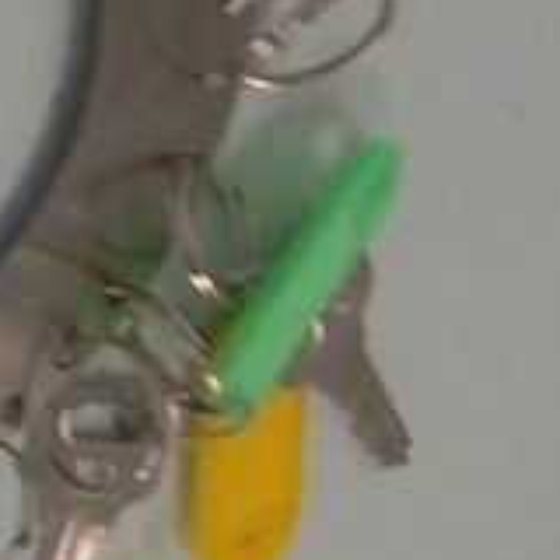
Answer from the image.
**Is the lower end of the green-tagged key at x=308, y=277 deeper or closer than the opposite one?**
Closer.

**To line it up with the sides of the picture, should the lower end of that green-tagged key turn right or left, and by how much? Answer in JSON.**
{"turn": "right", "degrees": 34}

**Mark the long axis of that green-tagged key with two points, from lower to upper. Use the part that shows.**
x=224, y=405 and x=397, y=144

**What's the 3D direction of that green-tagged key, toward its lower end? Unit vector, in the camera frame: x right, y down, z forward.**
[-0.49, 0.86, -0.16]

